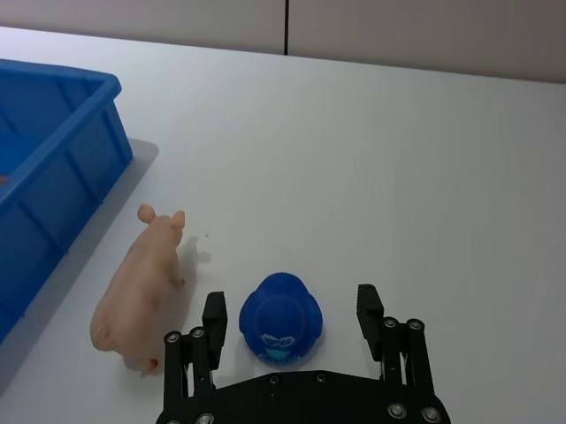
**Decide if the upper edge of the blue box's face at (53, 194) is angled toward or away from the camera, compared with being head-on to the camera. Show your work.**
Normal (right, down, forward): x=0.98, y=0.21, z=-0.03
Result: toward

